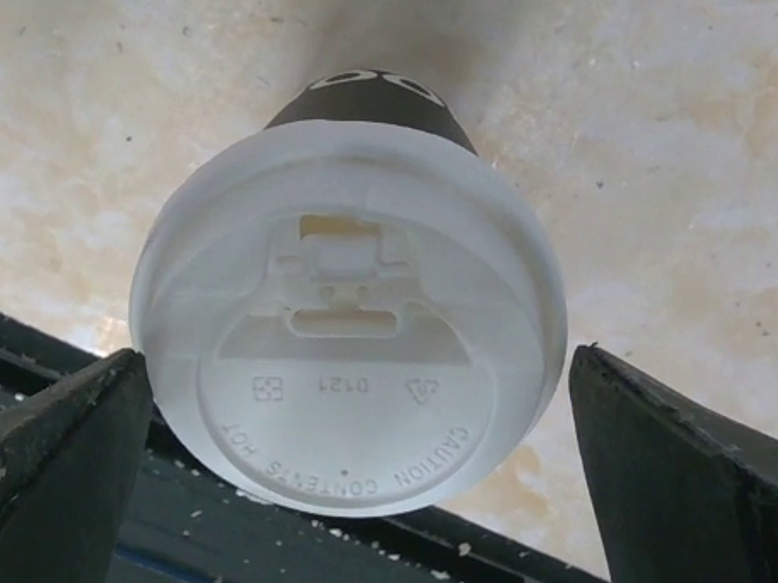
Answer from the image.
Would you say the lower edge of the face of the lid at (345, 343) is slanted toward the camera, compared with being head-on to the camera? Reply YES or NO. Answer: NO
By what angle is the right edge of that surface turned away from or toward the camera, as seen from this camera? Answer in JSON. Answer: {"direction": "toward", "degrees": 6}
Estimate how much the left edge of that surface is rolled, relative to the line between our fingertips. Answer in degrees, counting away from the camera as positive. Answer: 3
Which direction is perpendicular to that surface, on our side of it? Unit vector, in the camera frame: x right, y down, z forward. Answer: [-0.04, 0.47, -0.88]
